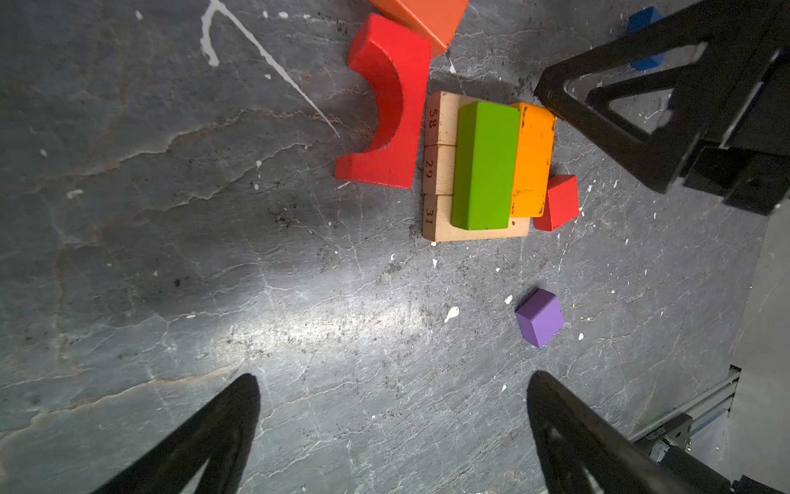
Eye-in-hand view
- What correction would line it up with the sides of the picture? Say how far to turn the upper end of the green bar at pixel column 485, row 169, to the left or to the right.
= Turn it 6° to the left
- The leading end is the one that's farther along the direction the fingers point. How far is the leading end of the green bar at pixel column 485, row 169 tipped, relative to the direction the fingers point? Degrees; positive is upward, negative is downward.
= 73
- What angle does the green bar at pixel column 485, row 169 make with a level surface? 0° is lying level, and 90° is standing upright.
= 0°
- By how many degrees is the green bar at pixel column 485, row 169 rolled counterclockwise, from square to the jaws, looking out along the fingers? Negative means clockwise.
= -4
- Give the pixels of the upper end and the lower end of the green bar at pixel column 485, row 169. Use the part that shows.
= column 492, row 101 and column 479, row 230
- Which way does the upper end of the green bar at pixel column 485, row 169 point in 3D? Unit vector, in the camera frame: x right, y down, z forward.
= (0.06, -0.97, -0.21)
